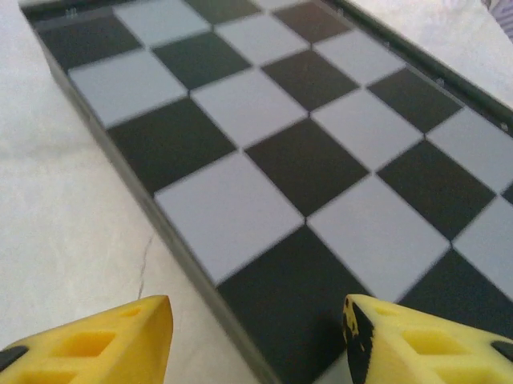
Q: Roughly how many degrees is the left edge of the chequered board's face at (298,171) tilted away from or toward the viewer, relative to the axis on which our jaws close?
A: 8° toward the viewer
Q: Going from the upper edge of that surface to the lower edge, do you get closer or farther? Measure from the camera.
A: Closer
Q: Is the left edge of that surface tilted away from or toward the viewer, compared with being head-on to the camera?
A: Toward the viewer
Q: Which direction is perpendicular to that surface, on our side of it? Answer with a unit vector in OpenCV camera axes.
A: [0.13, -0.53, -0.84]
